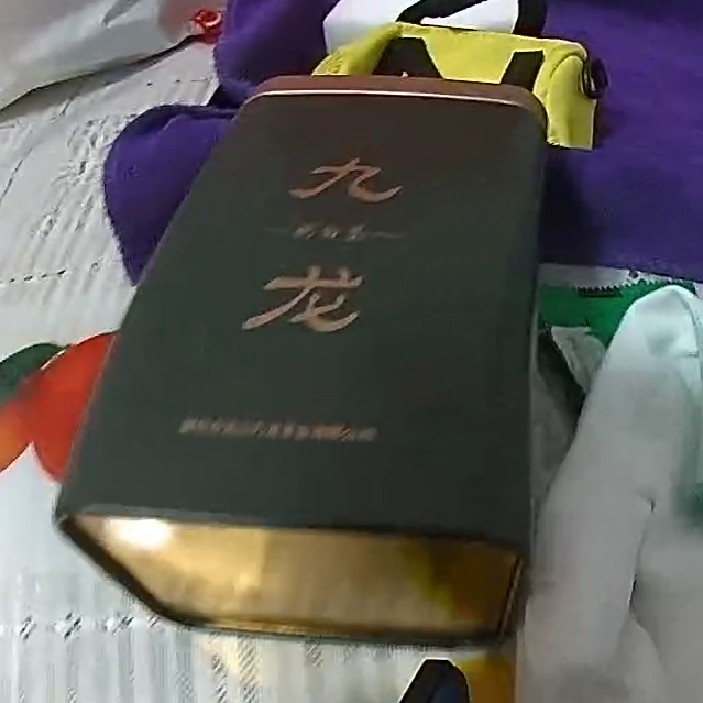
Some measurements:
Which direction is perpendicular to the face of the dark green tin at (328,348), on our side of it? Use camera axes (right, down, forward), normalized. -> x=-0.09, y=-0.62, z=-0.78
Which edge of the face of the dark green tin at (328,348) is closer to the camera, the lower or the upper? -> Lower
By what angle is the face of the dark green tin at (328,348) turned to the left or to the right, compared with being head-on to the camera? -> Left by 9°
